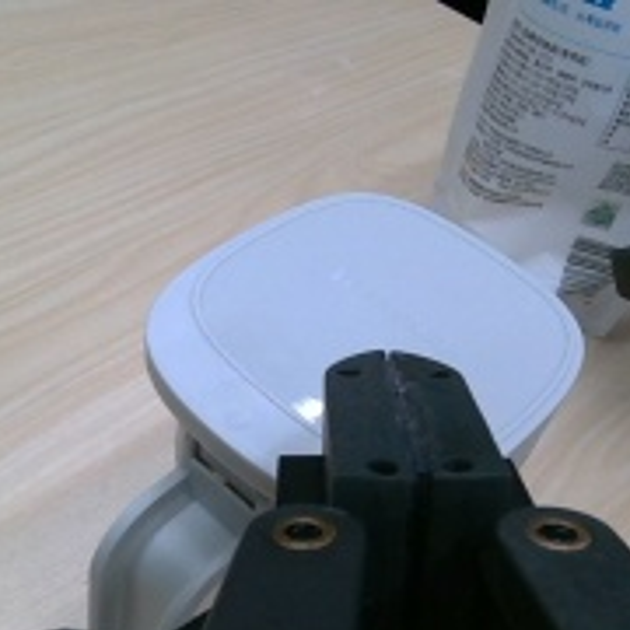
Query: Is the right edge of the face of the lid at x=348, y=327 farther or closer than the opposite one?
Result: farther
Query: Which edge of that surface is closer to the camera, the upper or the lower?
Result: lower
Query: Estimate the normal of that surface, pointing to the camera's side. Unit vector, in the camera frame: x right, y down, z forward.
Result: x=0.15, y=-0.72, z=-0.68
